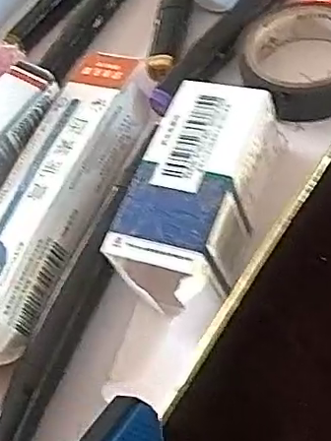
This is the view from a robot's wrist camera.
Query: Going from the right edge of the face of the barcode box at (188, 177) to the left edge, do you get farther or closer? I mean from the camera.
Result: Farther
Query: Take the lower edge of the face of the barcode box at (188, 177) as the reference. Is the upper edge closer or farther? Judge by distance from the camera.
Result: Farther
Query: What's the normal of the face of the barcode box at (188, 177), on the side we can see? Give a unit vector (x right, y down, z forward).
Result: (-0.31, -0.50, -0.81)
